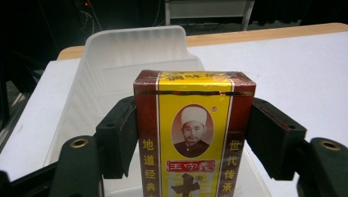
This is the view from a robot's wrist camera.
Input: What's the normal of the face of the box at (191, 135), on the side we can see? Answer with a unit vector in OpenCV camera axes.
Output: x=0.01, y=0.26, z=-0.97
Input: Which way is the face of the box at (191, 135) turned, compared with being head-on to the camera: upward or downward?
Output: Down
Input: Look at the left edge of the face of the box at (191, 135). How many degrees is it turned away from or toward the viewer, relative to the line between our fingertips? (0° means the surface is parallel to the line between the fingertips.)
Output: 1° toward
